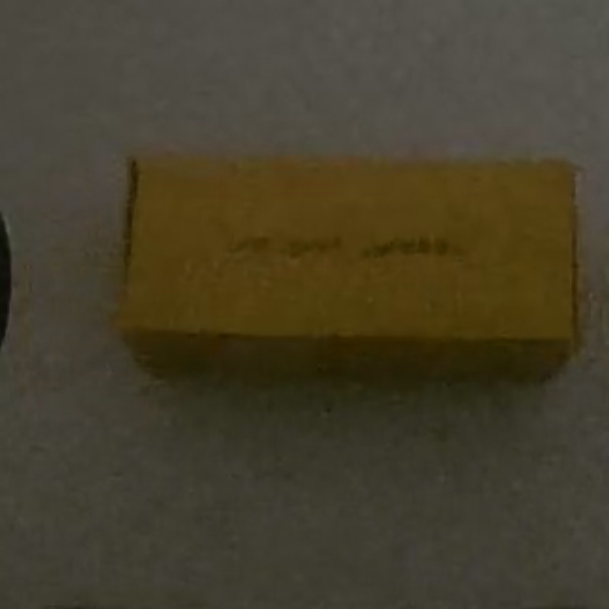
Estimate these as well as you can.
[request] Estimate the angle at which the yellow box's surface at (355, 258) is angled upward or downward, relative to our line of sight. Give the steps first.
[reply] Normal (right, down, forward): x=0.00, y=-0.22, z=-0.98
Result: Upward by 15 degrees
